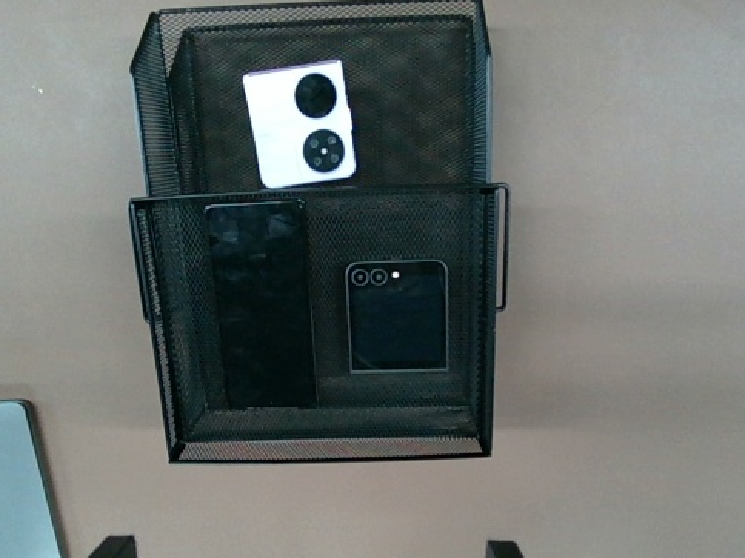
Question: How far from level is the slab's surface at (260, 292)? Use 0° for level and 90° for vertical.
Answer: 5°

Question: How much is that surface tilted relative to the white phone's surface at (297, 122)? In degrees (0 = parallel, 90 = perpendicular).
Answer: 6°

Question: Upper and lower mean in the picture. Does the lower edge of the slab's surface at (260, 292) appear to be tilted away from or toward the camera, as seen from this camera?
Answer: Away

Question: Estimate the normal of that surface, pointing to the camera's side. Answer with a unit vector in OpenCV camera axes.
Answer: x=-0.04, y=0.27, z=-0.96

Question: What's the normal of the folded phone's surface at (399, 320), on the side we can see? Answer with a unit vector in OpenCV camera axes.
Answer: x=-0.09, y=0.23, z=-0.97

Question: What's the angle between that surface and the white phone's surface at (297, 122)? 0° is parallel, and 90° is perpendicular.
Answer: 9°

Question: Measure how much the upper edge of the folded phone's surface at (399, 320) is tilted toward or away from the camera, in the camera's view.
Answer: 17° toward

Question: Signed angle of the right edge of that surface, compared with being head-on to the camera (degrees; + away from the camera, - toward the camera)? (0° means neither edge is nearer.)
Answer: -3

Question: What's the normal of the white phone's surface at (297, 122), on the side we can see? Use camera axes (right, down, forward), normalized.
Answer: x=0.03, y=0.34, z=-0.94

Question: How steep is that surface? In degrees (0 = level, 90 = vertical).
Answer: 9°

